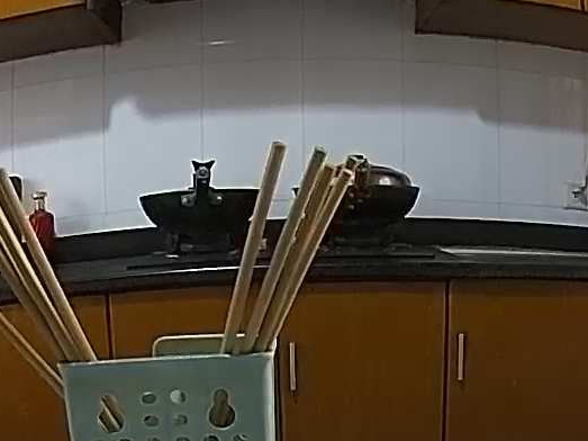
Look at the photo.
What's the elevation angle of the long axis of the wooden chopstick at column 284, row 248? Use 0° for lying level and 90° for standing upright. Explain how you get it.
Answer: Ends: upper column 323, row 147; lower column 246, row 349
Axis, lower to upper (right, down, forward): (0.33, -0.89, -0.32)
Up: (-0.02, -1.00, 0.01)
Result: 61°.
